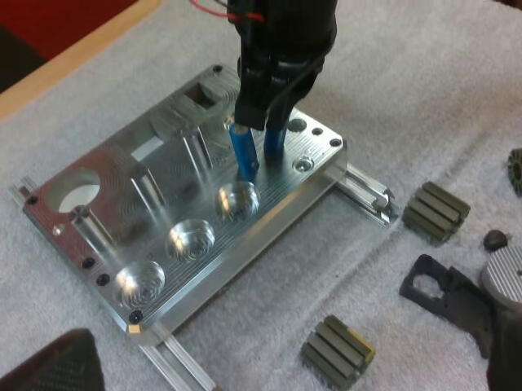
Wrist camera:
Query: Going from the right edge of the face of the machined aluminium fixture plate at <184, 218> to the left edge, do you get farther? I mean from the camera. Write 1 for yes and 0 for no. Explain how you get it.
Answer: Normal (right, down, forward): [-0.13, -0.55, -0.82]
Result: 1
